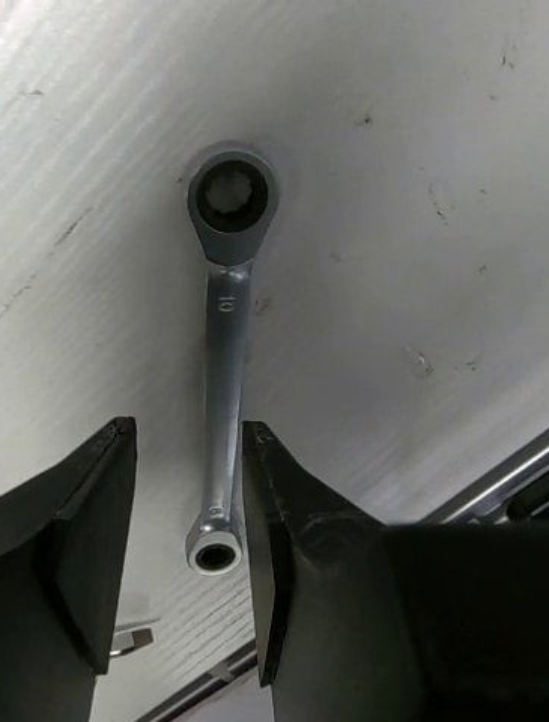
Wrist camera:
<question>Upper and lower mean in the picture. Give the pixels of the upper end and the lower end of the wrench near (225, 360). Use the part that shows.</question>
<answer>(234, 143) and (215, 575)</answer>
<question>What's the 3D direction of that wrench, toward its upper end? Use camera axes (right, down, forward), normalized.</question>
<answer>[0.08, -0.86, -0.50]</answer>
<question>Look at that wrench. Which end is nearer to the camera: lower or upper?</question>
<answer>Upper.</answer>
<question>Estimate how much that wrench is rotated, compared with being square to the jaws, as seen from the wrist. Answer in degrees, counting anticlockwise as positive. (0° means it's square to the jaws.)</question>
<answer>-2</answer>
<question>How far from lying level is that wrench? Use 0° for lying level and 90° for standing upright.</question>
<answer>2 degrees.</answer>
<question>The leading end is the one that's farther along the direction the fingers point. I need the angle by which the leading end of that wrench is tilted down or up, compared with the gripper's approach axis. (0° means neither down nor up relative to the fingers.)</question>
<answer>70 degrees up.</answer>
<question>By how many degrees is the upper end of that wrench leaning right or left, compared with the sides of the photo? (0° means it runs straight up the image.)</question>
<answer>2 degrees right.</answer>
